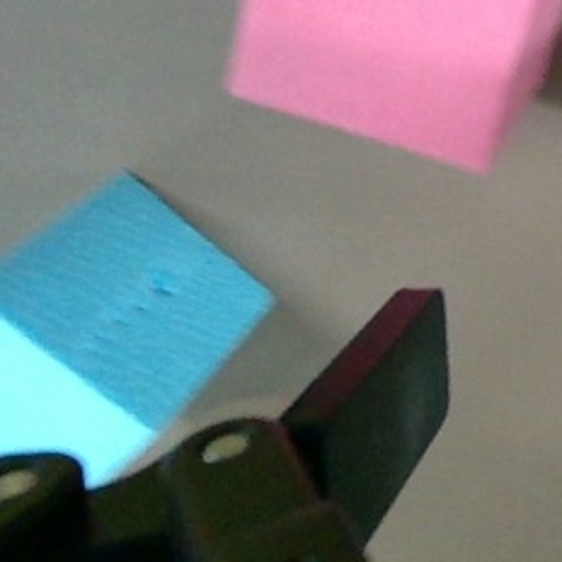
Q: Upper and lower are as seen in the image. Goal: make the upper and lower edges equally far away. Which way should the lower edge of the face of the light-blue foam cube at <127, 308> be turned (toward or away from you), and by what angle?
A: Turn it away from me by 35°
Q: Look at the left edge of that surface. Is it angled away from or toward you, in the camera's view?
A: Toward me
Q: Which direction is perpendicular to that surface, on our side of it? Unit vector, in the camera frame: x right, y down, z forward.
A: [0.51, -0.53, -0.68]
